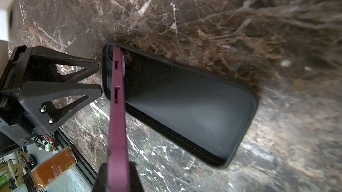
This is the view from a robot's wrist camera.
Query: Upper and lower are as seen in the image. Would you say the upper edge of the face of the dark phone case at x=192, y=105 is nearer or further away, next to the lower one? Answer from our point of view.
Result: nearer
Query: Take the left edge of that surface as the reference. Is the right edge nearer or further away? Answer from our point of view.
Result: nearer
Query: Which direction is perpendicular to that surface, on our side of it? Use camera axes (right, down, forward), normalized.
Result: (-0.46, 0.38, -0.81)
